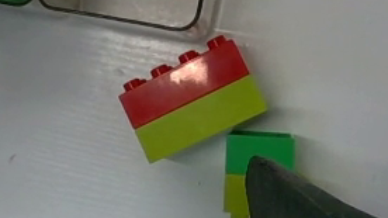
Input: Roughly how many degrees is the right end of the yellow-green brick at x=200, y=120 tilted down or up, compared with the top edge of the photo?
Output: 25 degrees up
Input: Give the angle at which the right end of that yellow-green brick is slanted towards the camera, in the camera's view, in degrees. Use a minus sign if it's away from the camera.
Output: 8
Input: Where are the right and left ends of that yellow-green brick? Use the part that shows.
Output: x=260, y=92 and x=142, y=147
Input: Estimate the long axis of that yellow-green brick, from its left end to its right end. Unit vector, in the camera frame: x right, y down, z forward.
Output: [0.89, -0.43, -0.13]
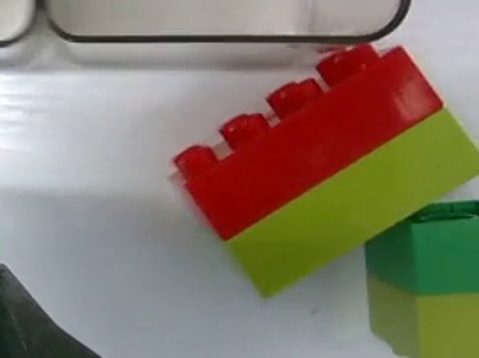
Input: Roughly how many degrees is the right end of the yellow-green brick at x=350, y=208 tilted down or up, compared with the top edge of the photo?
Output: 32 degrees up
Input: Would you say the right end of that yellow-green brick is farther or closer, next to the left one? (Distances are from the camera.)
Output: Farther
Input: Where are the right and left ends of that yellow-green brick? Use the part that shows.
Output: x=470, y=133 and x=246, y=274
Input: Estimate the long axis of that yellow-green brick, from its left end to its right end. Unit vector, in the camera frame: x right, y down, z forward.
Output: [0.80, -0.58, 0.14]
